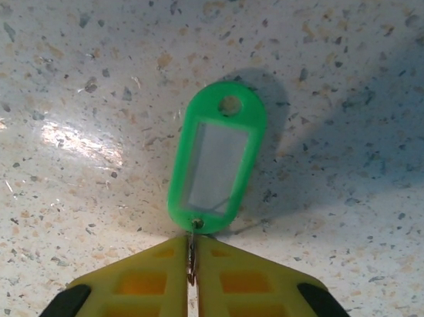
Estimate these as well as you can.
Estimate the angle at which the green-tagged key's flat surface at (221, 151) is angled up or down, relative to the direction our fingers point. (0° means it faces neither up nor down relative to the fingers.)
1 degree up

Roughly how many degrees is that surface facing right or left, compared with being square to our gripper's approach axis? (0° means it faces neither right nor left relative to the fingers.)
2 degrees left

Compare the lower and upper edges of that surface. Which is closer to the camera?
the upper edge

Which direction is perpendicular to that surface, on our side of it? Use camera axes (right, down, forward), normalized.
[0.03, 0.47, -0.88]

